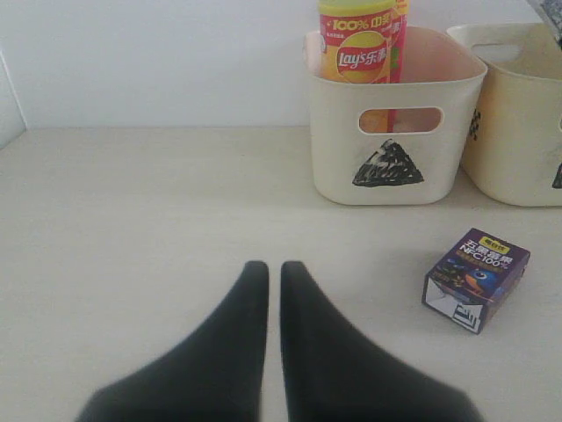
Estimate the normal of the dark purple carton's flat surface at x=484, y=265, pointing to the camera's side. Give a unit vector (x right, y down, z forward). [-0.04, -0.83, -0.56]
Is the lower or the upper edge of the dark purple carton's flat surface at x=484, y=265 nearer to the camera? lower
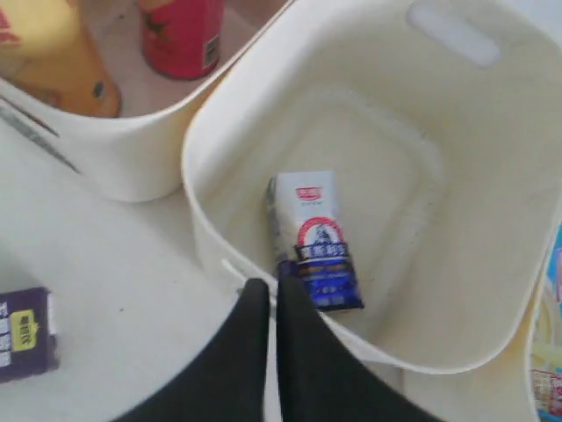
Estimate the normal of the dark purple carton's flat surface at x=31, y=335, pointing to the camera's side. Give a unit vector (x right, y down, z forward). [0.24, -0.33, -0.91]
